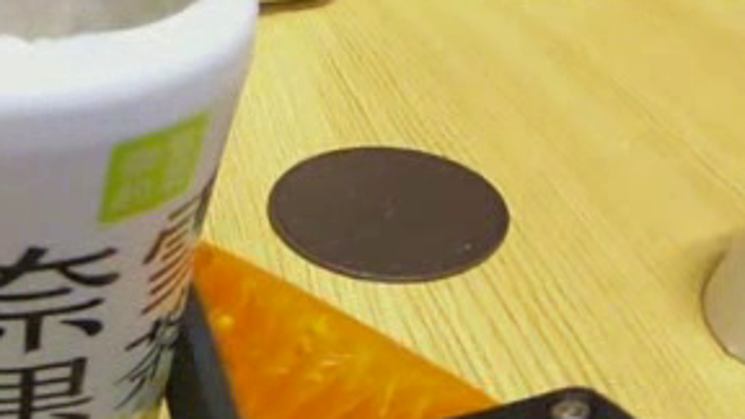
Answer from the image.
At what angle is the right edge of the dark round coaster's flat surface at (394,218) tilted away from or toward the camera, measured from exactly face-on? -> away by 10 degrees
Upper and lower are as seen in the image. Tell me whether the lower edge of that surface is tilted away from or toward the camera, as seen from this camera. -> toward
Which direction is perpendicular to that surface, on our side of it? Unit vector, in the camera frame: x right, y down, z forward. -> (0.10, -0.71, -0.69)
